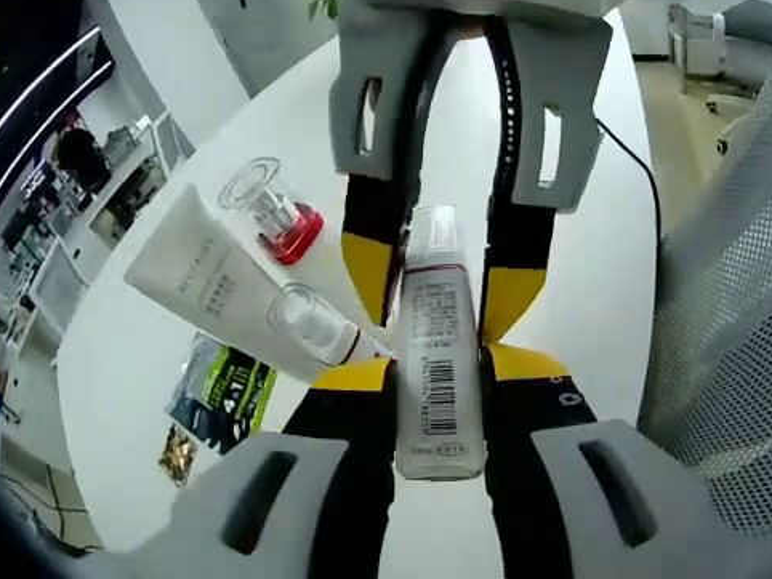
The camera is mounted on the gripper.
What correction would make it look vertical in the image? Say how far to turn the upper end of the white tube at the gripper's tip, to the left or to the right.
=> turn it 2 degrees to the right
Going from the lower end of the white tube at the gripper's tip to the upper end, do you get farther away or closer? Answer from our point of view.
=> farther away
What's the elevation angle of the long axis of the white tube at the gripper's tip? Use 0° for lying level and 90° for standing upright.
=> 7 degrees
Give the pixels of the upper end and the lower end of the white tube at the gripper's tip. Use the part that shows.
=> (431, 208) and (440, 480)
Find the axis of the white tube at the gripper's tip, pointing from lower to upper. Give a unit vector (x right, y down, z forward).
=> (0.08, -0.78, 0.63)
